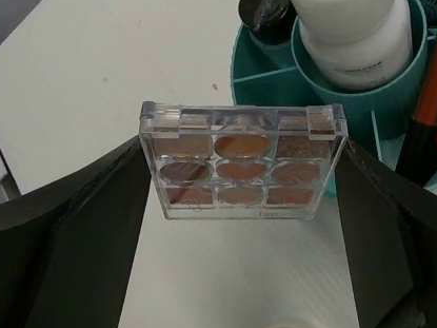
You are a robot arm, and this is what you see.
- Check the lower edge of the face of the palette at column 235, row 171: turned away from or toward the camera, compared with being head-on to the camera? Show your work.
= Normal (right, down, forward): (-0.03, 0.86, -0.51)
Result: away
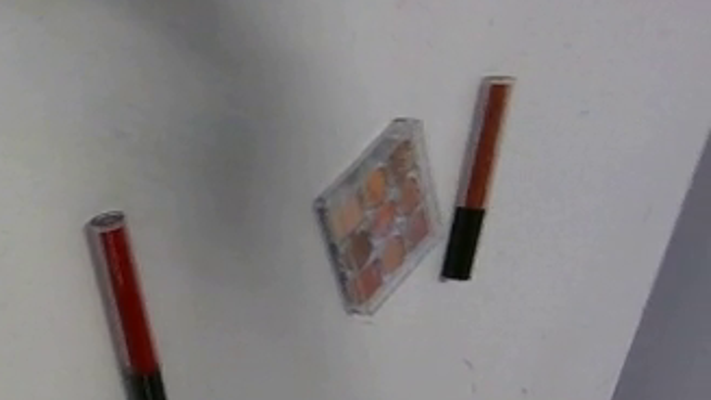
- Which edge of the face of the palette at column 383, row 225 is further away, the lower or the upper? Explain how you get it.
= Normal (right, down, forward): (0.80, 0.09, -0.59)
Result: lower
